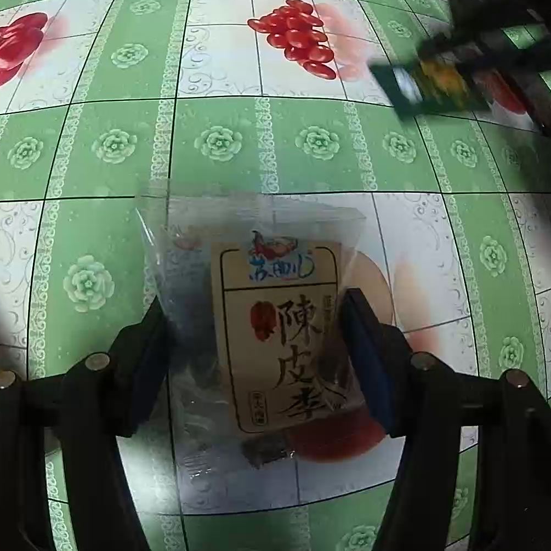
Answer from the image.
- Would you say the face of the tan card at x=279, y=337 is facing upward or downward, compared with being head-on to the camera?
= down
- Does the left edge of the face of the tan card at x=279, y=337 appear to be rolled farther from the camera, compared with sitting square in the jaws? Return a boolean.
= false
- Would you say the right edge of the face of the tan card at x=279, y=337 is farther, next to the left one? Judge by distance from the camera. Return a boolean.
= true
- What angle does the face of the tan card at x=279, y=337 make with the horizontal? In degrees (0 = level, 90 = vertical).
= 23°
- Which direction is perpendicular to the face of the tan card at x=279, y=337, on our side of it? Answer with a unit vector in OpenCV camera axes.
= [0.31, 0.14, -0.94]
